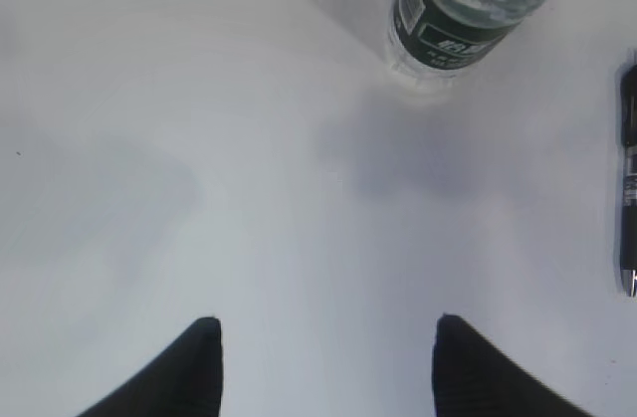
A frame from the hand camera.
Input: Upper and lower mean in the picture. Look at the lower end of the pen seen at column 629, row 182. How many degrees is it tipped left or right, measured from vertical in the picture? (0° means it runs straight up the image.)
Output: 0 deg
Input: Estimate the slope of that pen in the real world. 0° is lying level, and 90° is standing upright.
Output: 0 deg
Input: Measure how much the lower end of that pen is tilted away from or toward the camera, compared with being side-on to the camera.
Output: toward by 5 deg
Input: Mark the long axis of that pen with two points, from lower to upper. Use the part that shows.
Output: column 629, row 296 and column 629, row 66
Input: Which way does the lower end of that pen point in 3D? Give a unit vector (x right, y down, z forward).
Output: x=-0.01, y=1.00, z=-0.05
